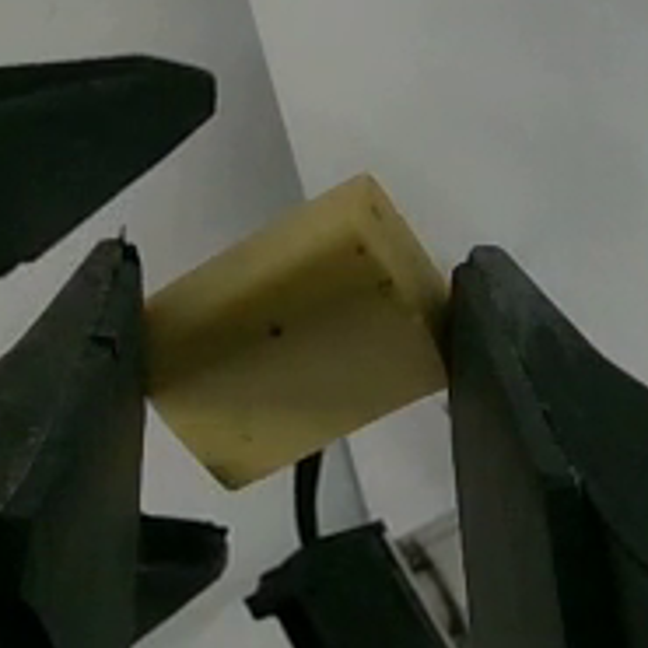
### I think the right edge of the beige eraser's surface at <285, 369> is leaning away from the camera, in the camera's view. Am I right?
No

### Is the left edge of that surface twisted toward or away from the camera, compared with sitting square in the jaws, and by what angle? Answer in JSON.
{"direction": "away", "degrees": 5}

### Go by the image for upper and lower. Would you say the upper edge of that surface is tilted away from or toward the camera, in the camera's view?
Toward

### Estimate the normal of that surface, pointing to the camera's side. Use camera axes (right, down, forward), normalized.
[-0.09, 0.59, -0.80]

